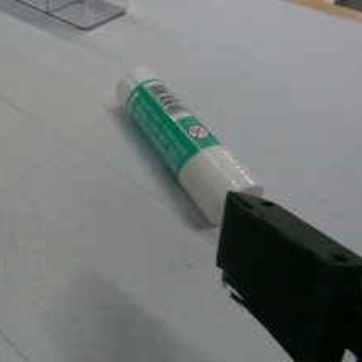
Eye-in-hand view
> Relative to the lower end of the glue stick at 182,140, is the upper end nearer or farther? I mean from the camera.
Farther
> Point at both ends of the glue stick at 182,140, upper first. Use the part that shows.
125,75 and 242,209
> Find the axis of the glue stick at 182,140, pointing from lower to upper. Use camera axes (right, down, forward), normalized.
[-0.53, -0.70, 0.48]
